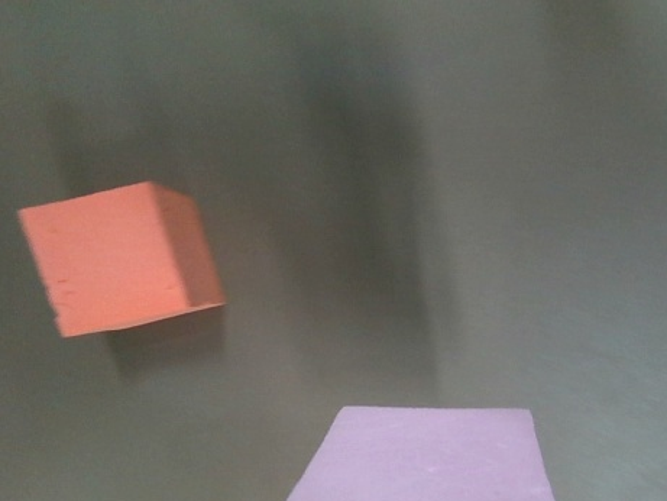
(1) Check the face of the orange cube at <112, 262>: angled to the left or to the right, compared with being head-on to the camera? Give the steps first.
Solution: Normal (right, down, forward): (-0.22, -0.05, -0.97)
Result: left
